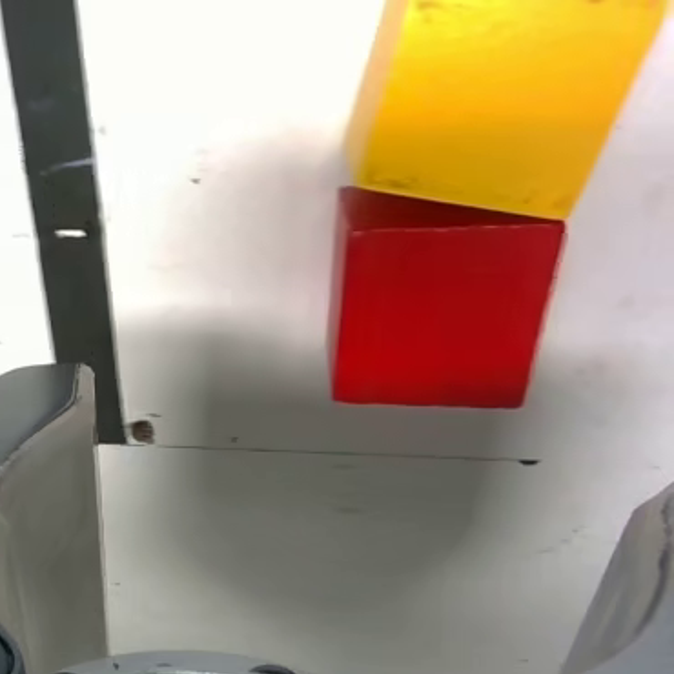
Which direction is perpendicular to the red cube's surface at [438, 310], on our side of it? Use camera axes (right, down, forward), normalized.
x=0.10, y=0.41, z=-0.91
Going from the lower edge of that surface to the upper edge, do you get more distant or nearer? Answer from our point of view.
nearer
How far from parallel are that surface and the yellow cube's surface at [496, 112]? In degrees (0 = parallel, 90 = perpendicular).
2°
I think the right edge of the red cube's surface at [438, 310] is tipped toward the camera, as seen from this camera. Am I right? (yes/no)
no
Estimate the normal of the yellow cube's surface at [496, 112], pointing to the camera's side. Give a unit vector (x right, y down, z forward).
x=0.06, y=0.38, z=-0.92
